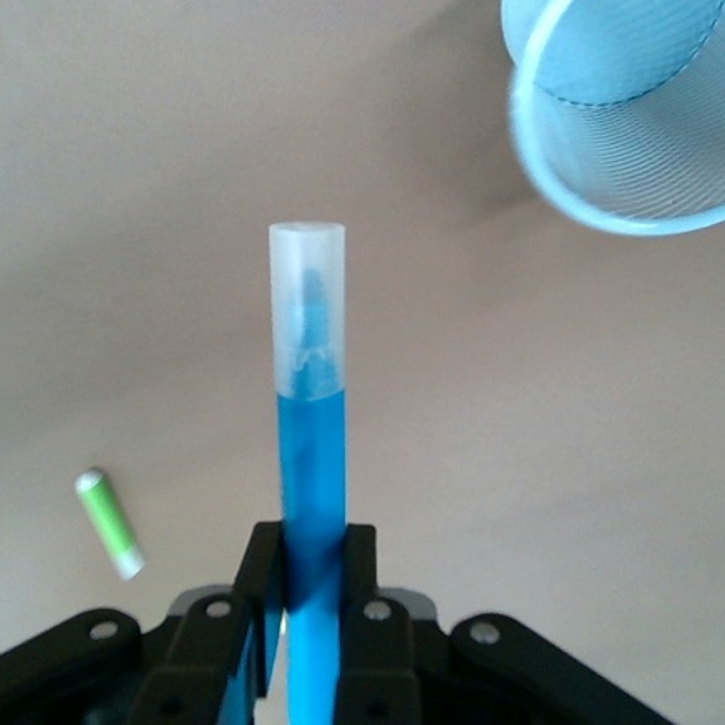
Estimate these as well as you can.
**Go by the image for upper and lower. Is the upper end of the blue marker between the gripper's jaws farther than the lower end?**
no

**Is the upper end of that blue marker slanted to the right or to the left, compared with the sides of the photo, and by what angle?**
left by 1 degree

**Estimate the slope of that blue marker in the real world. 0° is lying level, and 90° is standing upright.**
26 degrees

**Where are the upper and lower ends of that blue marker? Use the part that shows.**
(307, 223) and (316, 724)

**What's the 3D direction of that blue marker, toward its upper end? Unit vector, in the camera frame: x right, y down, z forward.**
[0.00, -0.96, -0.29]

